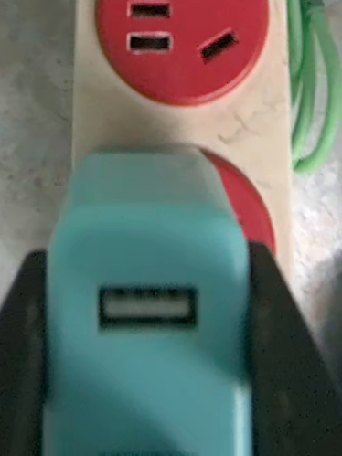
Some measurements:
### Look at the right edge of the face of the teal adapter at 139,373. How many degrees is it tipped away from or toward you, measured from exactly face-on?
Away from me by 3°

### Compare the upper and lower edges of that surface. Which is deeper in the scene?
The lower edge

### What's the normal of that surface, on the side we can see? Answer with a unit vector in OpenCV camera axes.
(0.09, 0.20, -0.98)

